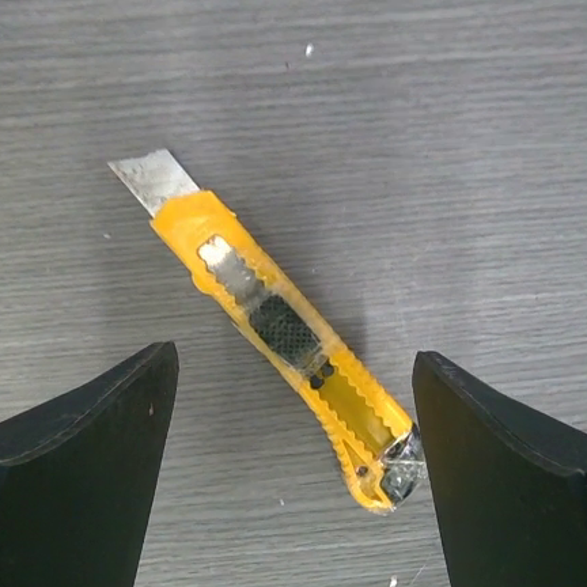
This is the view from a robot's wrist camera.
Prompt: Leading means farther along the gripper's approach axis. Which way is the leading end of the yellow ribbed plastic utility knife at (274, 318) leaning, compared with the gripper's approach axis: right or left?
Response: left

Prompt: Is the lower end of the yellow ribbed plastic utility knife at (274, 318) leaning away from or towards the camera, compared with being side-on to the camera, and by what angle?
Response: away by 4°

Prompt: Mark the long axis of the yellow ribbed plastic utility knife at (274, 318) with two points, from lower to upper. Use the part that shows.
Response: (420, 485) and (128, 149)

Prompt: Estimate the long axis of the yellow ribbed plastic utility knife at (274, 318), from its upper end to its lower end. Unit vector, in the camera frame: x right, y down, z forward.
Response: (0.65, 0.76, 0.05)

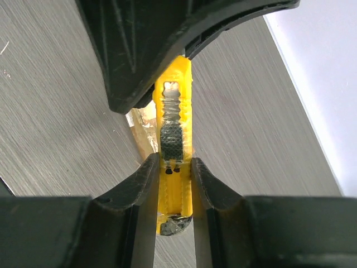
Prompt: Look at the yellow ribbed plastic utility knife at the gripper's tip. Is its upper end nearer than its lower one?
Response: yes

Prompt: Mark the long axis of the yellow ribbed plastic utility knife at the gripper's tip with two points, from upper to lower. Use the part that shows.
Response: (173, 55) and (174, 235)

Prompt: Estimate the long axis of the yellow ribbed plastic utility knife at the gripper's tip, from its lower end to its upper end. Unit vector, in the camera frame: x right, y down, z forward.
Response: (-0.01, -1.00, -0.08)

